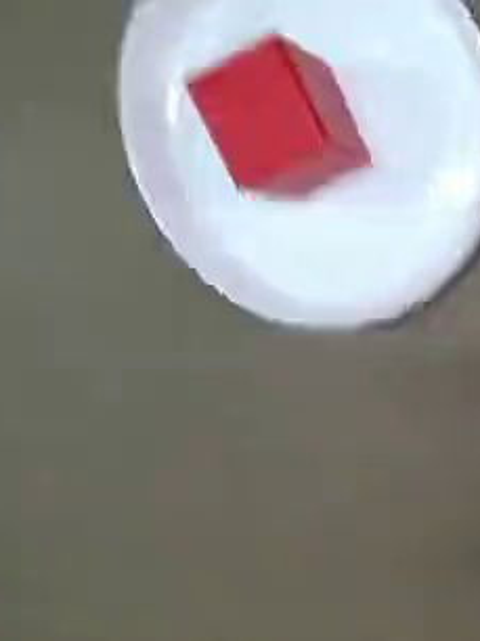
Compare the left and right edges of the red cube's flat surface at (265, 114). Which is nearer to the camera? right
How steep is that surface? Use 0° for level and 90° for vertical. 1°
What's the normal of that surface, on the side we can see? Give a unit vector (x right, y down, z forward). [-0.47, 0.10, -0.88]
